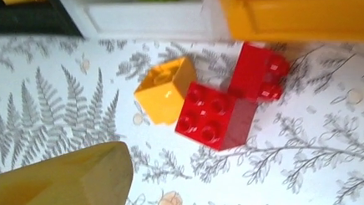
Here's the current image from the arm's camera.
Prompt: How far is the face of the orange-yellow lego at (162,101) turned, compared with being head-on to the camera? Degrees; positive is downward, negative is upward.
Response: 40

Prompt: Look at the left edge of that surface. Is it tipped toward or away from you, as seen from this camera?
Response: away

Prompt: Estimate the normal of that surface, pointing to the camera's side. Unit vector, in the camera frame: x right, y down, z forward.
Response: x=-0.32, y=0.61, z=-0.73

